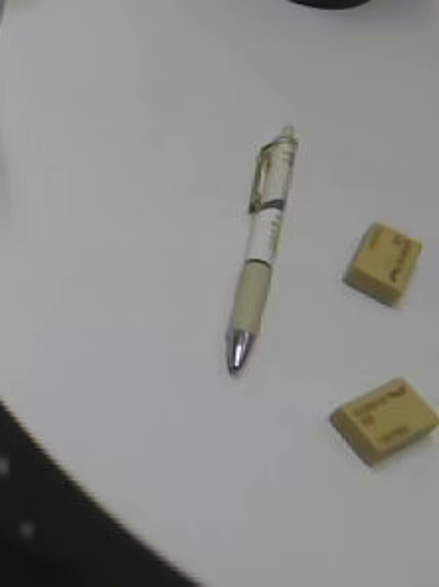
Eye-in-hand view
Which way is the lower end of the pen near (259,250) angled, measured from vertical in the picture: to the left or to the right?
to the left

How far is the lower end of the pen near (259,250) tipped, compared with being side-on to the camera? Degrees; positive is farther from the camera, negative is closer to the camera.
-43

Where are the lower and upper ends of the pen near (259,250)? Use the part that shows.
(235,375) and (283,124)

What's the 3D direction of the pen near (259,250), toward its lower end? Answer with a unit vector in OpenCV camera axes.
x=-0.17, y=0.76, z=-0.63

